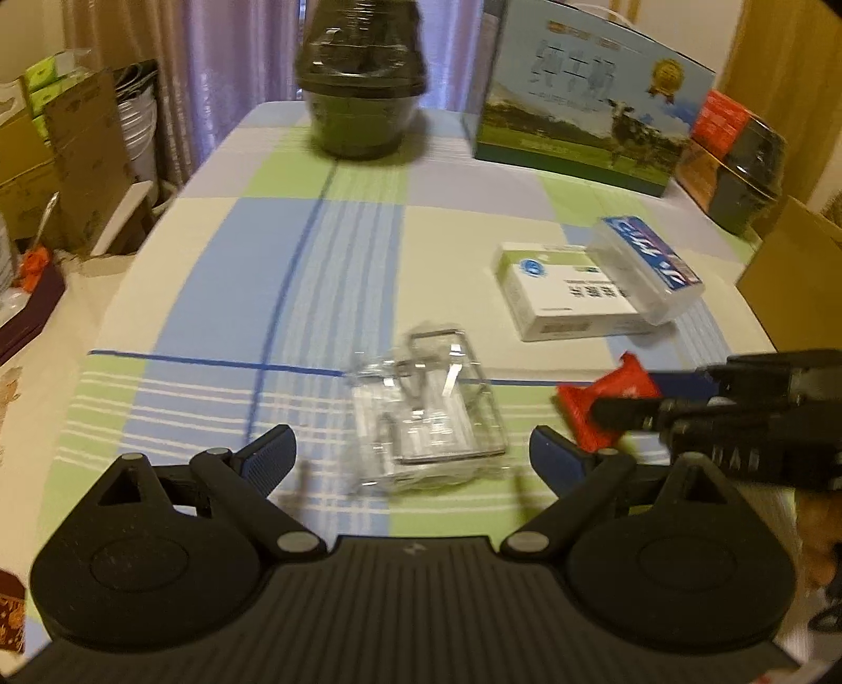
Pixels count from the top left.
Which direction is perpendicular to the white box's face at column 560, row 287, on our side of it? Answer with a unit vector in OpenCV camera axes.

x=0.12, y=-0.60, z=-0.79

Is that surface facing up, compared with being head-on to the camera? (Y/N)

Y

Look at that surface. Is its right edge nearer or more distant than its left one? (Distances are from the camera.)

More distant

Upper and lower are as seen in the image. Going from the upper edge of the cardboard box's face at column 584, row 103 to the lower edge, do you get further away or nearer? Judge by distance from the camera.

Further away

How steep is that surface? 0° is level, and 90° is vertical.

90 deg

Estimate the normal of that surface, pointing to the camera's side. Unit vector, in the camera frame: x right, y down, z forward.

x=0.05, y=0.79, z=-0.61

